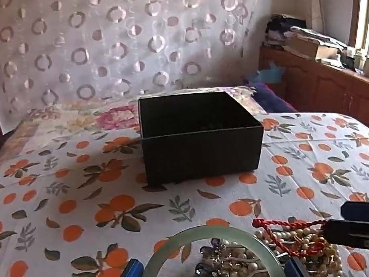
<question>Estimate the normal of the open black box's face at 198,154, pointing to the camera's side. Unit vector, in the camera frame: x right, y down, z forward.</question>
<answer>(0.20, 0.47, -0.86)</answer>
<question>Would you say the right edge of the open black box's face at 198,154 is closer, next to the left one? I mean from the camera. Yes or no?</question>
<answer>no</answer>
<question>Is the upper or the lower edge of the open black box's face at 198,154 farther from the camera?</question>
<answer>the lower edge</answer>
